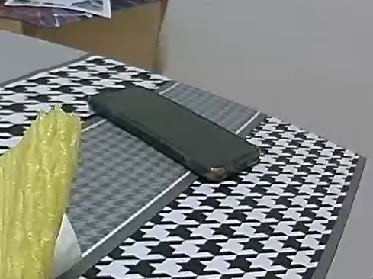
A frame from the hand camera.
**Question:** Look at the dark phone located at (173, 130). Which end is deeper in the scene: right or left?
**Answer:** Left.

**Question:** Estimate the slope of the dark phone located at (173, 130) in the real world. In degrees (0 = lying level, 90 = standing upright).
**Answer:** 0 degrees.

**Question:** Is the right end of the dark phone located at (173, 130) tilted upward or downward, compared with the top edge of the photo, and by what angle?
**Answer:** 28 degrees down.

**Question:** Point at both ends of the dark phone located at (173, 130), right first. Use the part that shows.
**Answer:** (251, 173) and (94, 88)

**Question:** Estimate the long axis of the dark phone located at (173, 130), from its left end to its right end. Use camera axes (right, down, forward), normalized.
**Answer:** x=0.77, y=0.41, z=-0.49

